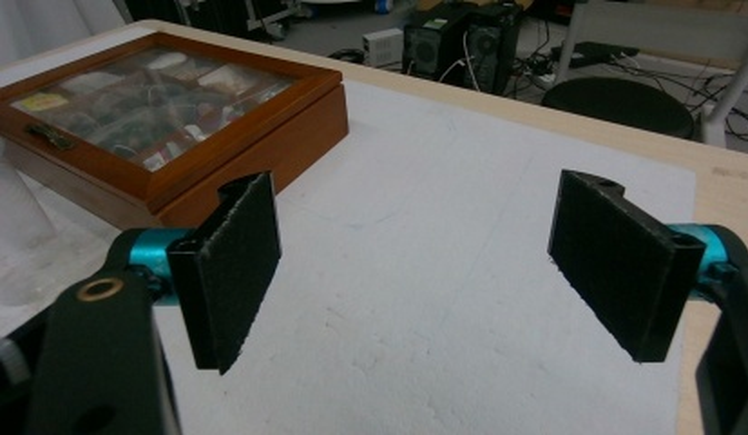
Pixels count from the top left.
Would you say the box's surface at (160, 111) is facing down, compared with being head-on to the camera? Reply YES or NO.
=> NO
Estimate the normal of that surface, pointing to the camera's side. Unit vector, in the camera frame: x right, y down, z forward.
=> [-0.04, -0.72, -0.69]
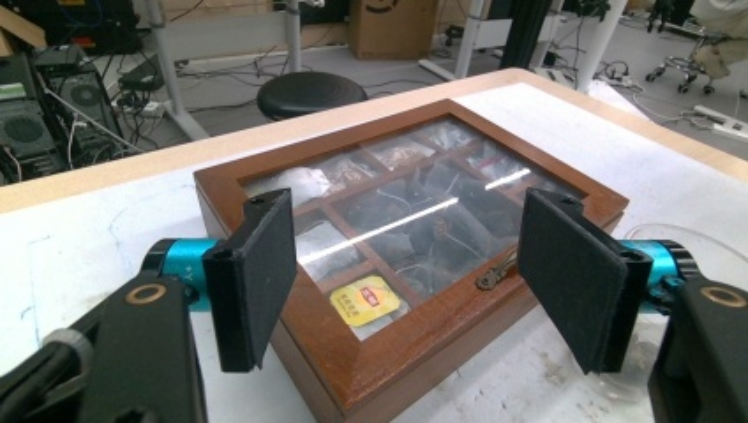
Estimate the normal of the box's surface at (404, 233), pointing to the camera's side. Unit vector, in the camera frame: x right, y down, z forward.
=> [0.10, -0.76, -0.65]
